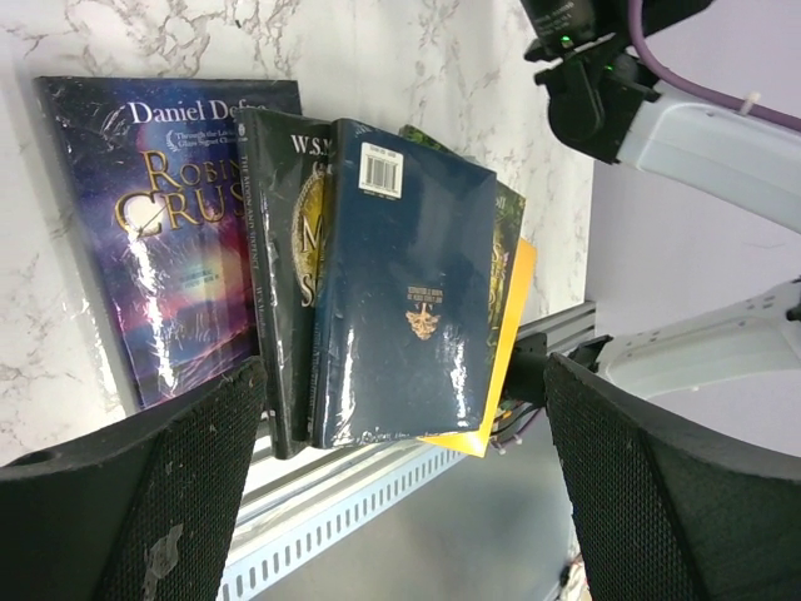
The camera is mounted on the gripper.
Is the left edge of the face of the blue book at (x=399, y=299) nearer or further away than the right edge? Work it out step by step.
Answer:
Normal (right, down, forward): x=0.61, y=0.02, z=-0.79
Result: Nearer.
